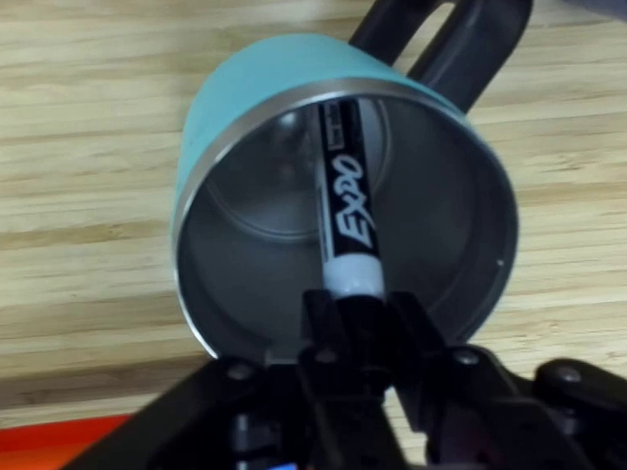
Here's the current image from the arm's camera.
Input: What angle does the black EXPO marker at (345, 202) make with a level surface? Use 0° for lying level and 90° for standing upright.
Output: 57 degrees
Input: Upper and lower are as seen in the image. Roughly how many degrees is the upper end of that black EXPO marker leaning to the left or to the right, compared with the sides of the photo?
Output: 5 degrees left
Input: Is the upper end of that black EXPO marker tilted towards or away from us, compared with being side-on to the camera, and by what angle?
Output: 37 degrees away
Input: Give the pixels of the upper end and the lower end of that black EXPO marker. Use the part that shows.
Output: (336, 100) and (354, 301)
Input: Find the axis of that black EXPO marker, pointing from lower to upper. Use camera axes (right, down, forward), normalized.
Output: x=-0.05, y=-0.84, z=0.55
